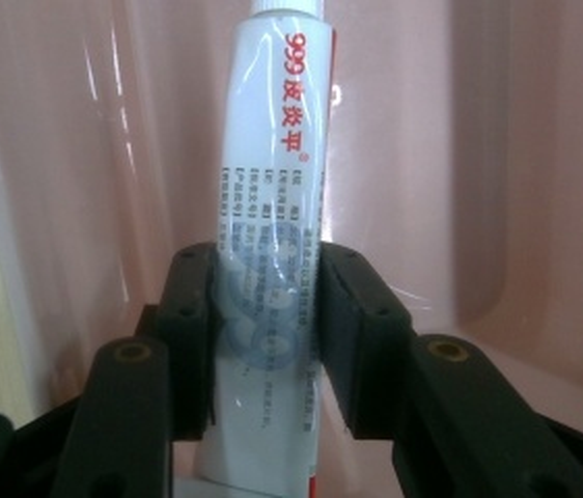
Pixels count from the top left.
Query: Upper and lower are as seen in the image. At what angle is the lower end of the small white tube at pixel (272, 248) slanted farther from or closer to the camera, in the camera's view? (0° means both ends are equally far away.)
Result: 12° farther from the camera
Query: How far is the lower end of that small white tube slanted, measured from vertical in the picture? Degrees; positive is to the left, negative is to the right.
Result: 2
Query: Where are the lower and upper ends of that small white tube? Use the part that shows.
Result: (265, 494) and (278, 0)
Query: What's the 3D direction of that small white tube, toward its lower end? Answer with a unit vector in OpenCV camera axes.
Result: x=-0.03, y=0.99, z=0.16
